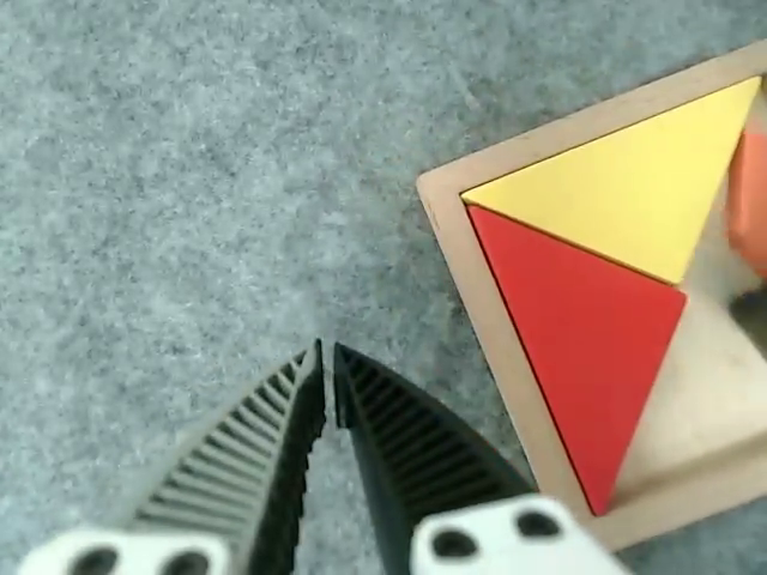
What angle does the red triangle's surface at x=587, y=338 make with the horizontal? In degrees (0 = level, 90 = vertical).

1°

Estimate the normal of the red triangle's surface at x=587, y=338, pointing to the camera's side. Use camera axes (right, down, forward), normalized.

[-0.04, -0.11, -0.99]

